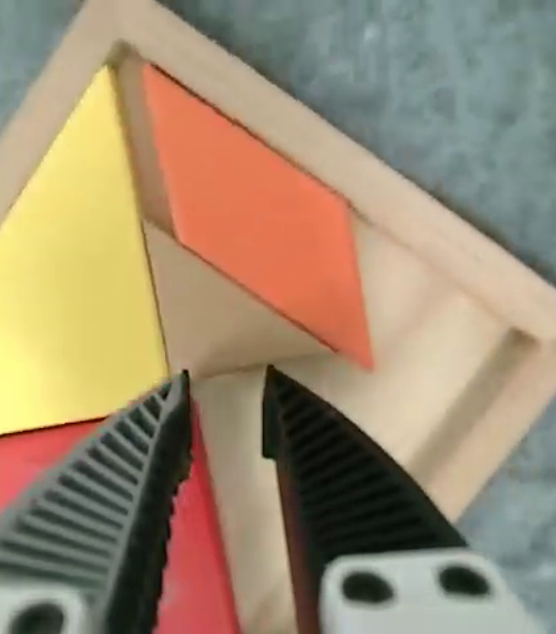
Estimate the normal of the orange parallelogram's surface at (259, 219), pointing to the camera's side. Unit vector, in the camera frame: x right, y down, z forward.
x=0.04, y=0.17, z=-0.99
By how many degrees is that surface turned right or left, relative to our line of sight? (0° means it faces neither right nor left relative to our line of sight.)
0°
